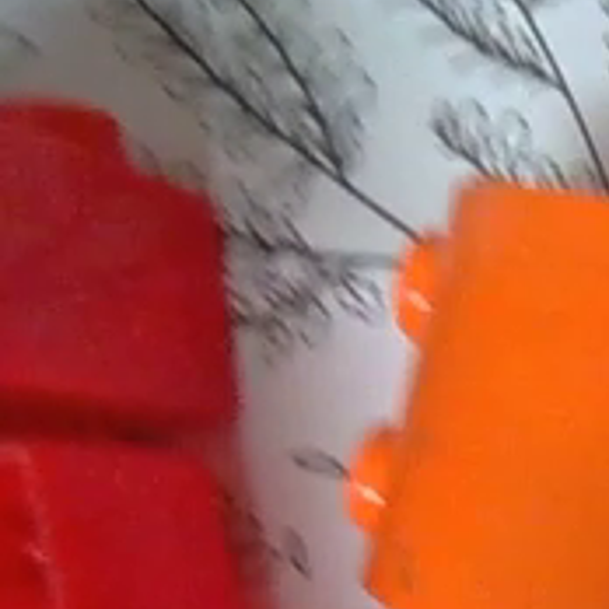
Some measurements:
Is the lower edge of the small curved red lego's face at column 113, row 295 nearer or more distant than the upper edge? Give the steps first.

Normal (right, down, forward): x=0.87, y=-0.13, z=-0.47
Result: nearer

